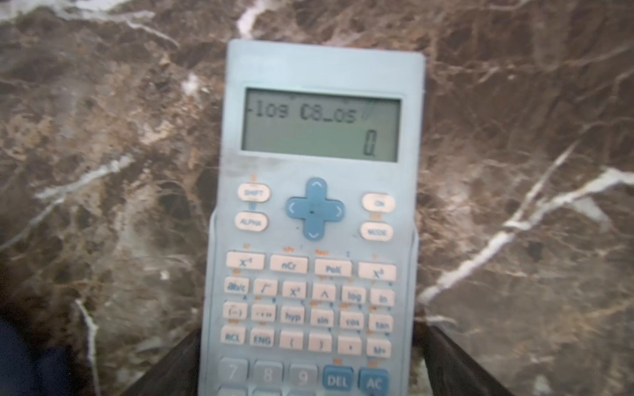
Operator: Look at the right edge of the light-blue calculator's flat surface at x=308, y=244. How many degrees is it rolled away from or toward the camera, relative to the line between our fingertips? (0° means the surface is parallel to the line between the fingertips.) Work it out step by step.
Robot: Normal (right, down, forward): [0.02, -0.04, -1.00]
Line between the fingertips: [1.00, 0.00, 0.02]
Result: 0°
